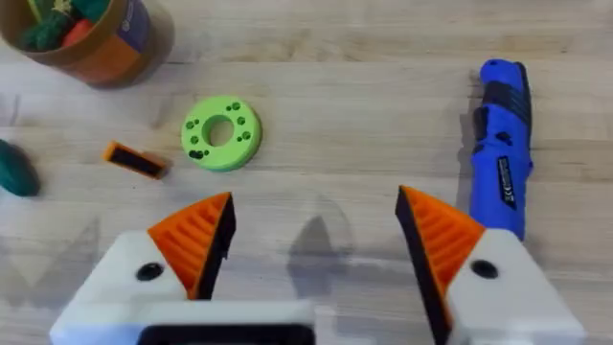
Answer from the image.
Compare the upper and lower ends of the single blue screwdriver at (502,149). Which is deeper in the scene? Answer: The upper end
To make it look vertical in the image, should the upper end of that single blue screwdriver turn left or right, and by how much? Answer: Turn it 4 degrees left
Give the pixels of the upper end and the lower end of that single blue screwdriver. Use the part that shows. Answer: (508,58) and (496,237)
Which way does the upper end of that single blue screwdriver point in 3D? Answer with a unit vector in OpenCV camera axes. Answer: (0.20, -0.95, 0.24)
